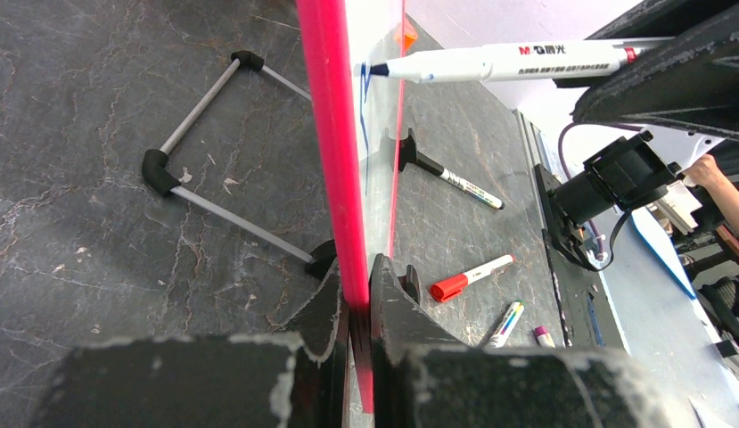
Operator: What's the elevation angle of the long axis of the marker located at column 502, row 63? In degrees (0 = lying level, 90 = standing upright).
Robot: 34 degrees.
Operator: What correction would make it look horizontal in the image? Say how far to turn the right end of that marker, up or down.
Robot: Turn it 3 degrees down.
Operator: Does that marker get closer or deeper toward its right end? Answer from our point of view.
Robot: Deeper.
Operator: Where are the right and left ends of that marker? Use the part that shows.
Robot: column 668, row 53 and column 369, row 71
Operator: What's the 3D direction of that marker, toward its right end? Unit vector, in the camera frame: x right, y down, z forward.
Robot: (0.98, -0.12, 0.16)
